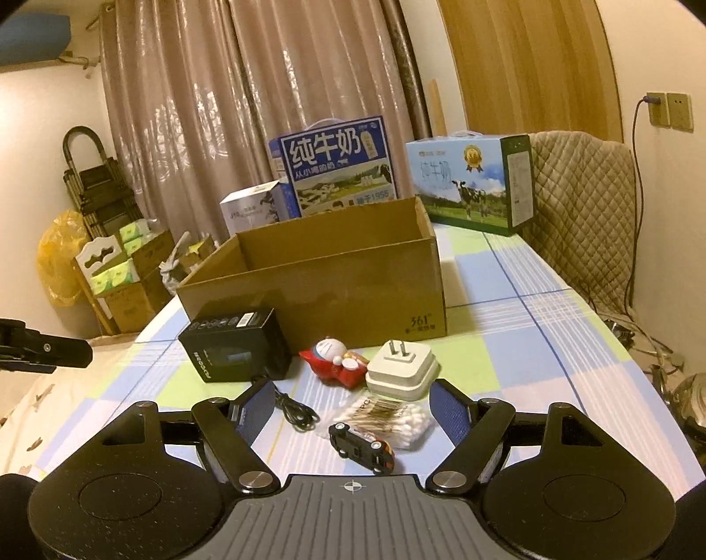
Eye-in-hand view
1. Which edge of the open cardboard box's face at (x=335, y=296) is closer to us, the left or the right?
the right edge
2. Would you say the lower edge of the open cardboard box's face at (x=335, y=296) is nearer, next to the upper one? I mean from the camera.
no
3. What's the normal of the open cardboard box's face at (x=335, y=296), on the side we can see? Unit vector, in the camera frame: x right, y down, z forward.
(-0.08, 0.45, -0.89)
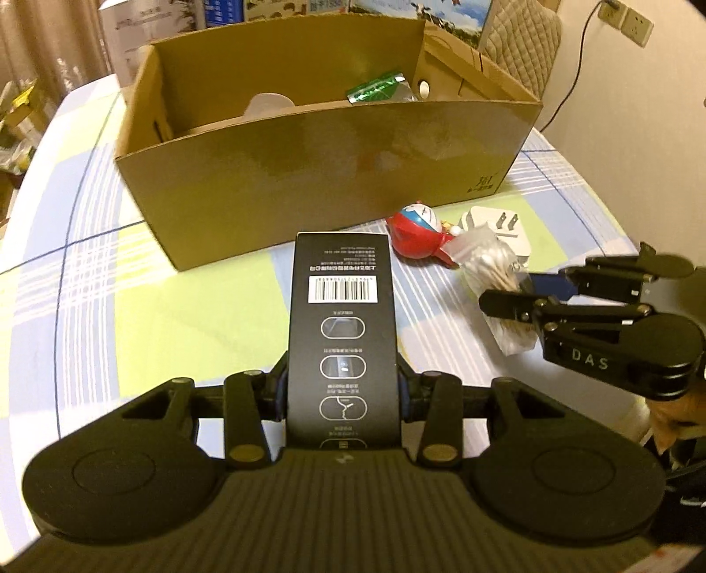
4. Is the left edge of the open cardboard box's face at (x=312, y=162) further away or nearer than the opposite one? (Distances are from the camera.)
nearer
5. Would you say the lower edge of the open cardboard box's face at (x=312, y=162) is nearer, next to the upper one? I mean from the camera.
no
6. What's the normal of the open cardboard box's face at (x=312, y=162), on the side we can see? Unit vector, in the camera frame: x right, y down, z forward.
(0.36, 0.85, -0.39)
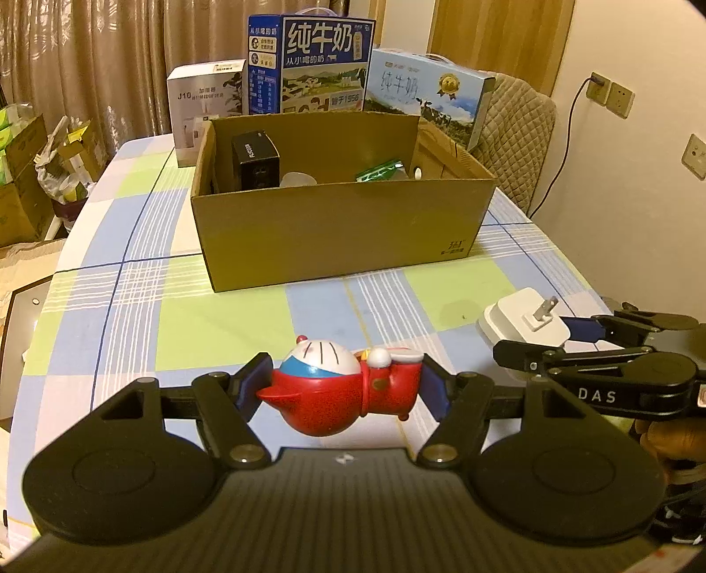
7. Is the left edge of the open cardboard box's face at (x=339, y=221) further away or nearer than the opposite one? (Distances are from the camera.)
nearer
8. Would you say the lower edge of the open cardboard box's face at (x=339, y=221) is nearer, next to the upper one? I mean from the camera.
no
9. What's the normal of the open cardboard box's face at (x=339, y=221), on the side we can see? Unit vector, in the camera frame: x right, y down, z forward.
(0.29, 0.74, -0.61)
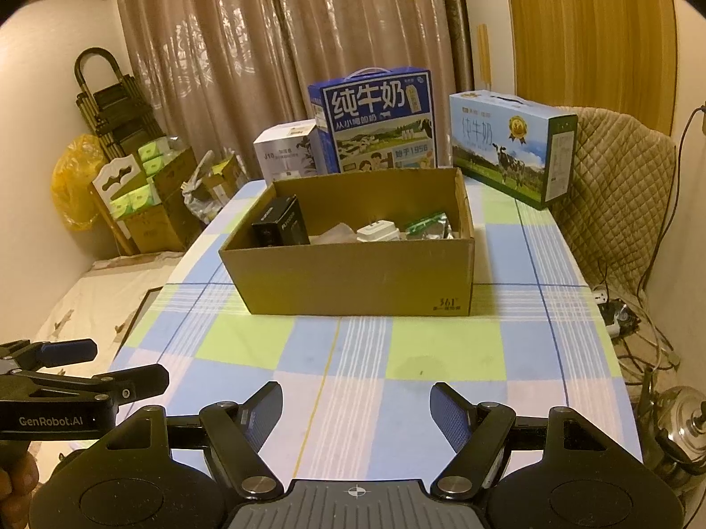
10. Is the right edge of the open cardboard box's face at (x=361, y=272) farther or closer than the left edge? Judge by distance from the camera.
closer
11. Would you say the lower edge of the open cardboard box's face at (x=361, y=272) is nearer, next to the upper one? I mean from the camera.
no
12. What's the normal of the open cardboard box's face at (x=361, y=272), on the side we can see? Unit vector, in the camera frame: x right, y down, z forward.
(-0.17, 0.64, -0.75)
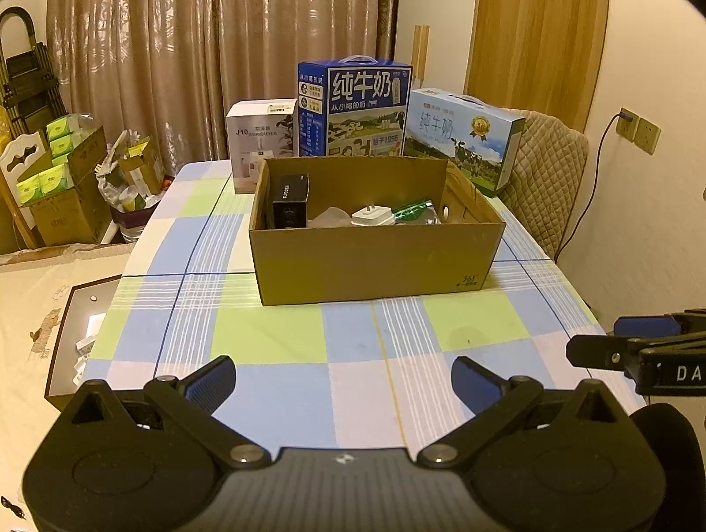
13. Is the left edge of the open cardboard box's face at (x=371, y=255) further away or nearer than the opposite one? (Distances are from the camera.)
nearer
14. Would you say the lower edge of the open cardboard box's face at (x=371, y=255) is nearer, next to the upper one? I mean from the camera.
no
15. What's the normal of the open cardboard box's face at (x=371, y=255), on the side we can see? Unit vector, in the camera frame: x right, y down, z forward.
(0.15, 0.66, -0.73)
